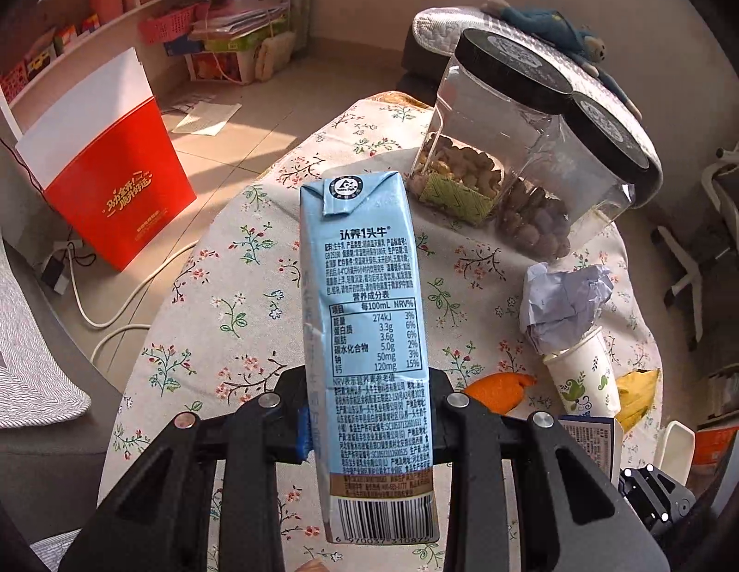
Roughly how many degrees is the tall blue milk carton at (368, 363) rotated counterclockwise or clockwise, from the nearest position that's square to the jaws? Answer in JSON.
{"direction": "CCW", "degrees": 6}

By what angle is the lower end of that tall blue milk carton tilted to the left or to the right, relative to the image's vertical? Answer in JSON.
{"direction": "right", "degrees": 5}

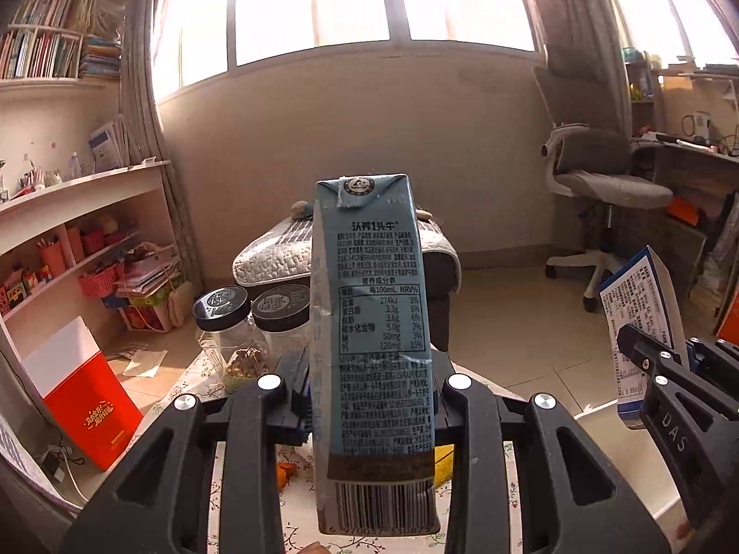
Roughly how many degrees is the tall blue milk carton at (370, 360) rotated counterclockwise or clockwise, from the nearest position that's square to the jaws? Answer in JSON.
{"direction": "CCW", "degrees": 1}

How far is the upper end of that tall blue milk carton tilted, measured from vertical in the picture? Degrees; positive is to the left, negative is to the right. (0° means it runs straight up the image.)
1

